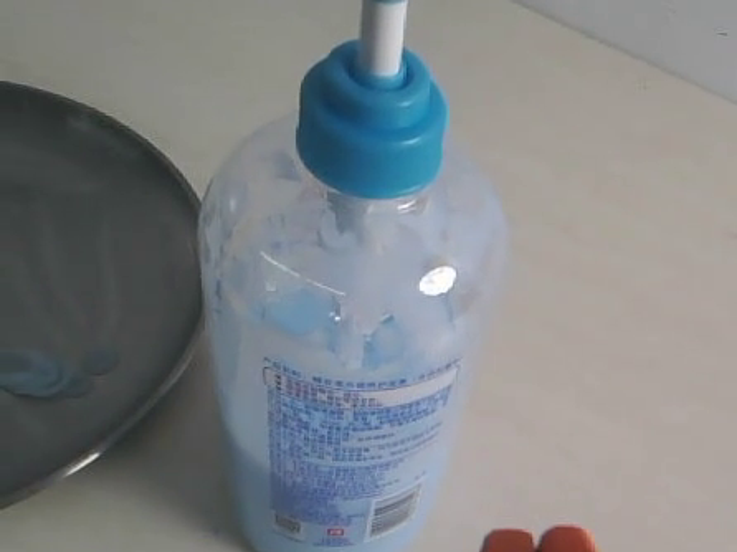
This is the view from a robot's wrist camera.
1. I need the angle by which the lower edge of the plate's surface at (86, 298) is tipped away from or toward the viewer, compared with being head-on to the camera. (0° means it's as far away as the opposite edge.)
toward by 38 degrees
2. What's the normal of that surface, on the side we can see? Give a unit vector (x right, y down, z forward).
[0.06, -0.63, -0.77]
